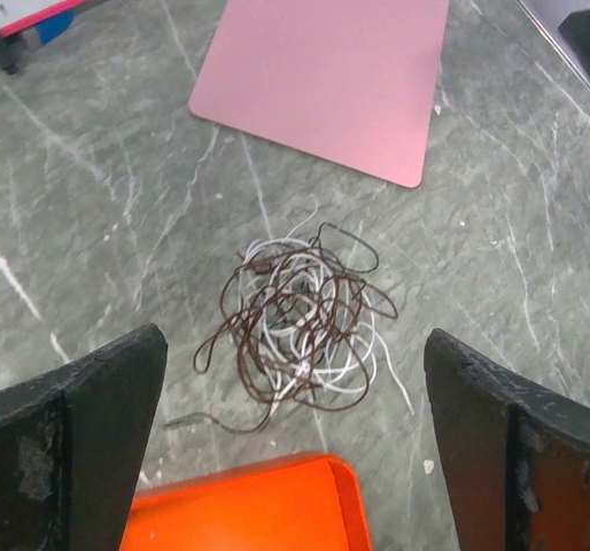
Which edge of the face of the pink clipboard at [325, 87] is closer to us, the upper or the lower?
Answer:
The lower edge.
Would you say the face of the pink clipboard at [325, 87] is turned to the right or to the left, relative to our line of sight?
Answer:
To the right.
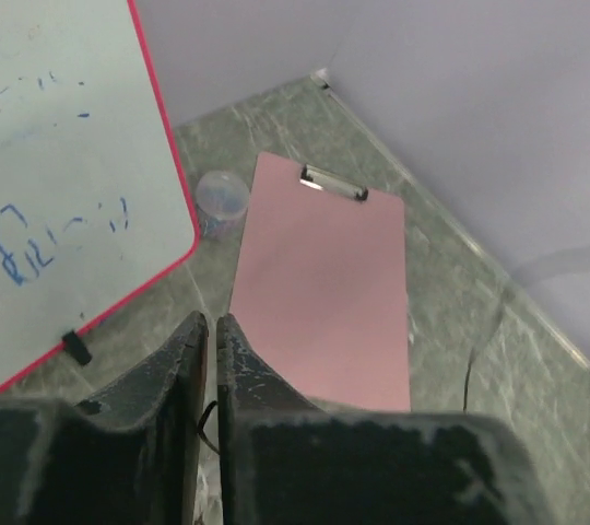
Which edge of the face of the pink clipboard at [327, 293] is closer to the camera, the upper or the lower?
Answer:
The lower edge.
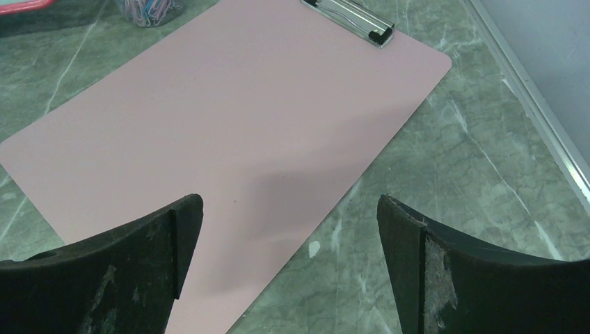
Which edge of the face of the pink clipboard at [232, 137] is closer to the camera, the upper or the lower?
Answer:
The lower edge.
